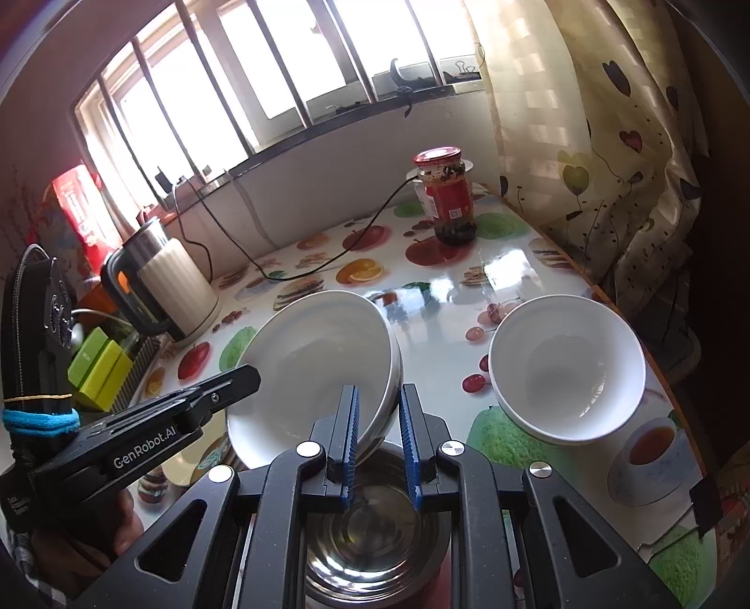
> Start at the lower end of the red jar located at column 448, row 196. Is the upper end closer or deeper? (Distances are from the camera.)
closer
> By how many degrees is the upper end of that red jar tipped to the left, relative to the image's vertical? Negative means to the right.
15
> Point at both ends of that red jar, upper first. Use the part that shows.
column 434, row 148 and column 460, row 245
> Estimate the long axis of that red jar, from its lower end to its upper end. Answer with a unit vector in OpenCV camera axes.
(-0.34, -0.72, -0.60)
